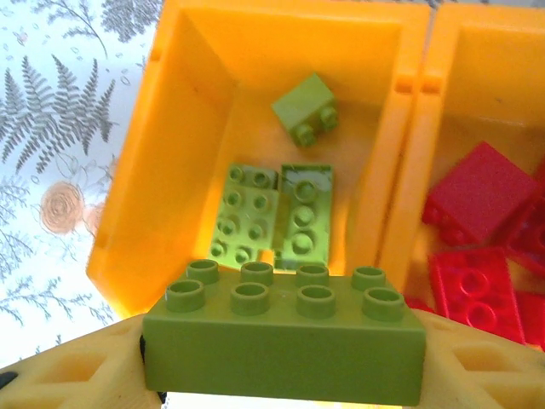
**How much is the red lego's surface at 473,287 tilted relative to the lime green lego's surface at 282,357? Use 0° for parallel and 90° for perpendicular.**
18°.

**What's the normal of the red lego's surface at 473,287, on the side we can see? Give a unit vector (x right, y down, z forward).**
[-0.26, -0.09, -0.96]

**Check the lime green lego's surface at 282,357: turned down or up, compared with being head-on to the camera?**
Down.

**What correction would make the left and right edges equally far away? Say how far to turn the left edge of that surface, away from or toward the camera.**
Turn it 3° toward the camera.

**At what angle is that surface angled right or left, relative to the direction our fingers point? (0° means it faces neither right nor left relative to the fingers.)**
4° left.

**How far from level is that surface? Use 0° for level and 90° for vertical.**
20°.

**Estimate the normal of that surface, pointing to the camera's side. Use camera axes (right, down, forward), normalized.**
[-0.07, 0.16, -0.98]

